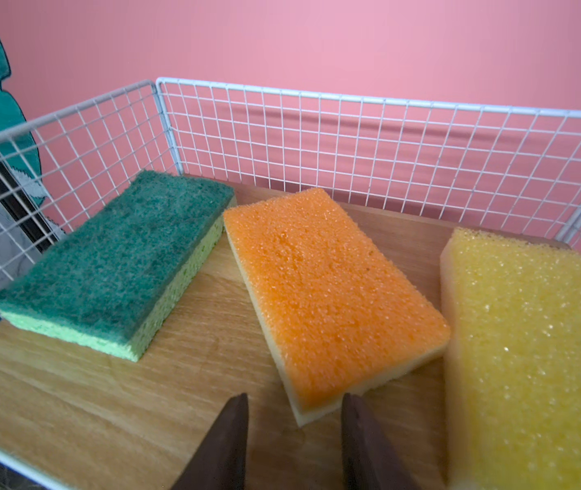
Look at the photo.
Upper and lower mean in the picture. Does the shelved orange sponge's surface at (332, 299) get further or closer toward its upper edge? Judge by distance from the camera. Further
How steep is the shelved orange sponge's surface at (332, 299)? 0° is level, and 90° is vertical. 1°
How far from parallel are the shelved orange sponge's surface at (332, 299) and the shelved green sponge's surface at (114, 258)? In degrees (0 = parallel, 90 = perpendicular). 0°
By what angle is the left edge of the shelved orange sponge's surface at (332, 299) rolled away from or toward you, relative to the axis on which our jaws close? 0°
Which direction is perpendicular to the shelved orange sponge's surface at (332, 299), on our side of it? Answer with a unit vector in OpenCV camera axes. (0.00, -0.74, -0.67)
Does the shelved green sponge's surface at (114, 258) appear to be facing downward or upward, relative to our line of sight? Up
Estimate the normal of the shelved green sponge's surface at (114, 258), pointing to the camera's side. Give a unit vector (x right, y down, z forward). (0.00, -0.74, -0.67)
